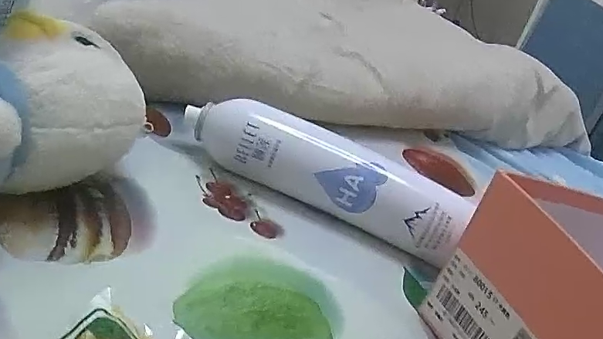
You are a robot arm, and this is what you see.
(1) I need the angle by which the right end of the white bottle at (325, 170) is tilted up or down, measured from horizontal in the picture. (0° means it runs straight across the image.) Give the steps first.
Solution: Ends: right (459, 241); left (184, 110)
Result: down by 25°
